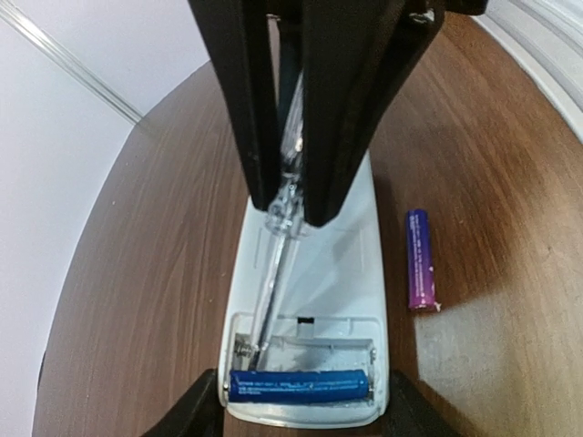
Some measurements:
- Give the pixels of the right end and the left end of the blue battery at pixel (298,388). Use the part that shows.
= (368,385) and (229,386)
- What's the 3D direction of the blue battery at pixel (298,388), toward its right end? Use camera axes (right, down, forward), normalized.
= x=0.99, y=0.06, z=0.10
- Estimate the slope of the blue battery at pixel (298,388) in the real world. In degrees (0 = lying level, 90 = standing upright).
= 41°
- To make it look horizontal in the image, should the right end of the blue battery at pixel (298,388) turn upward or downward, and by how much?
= turn it 1° down
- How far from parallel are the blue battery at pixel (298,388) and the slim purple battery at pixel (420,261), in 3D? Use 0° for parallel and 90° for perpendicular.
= 83°
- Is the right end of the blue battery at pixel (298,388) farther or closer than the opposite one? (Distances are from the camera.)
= farther
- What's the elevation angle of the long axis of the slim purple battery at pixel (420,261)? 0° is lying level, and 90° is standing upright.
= 1°
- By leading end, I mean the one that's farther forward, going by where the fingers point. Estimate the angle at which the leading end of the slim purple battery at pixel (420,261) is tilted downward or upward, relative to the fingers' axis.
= 35° up
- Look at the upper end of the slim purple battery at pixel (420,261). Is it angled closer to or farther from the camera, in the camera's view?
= farther
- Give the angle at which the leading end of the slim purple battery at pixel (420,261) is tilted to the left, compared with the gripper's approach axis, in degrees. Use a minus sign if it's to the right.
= -7
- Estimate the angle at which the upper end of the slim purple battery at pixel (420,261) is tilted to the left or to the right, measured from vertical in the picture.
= 5° left
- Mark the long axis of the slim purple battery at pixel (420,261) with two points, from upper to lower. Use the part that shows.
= (415,210) and (423,312)
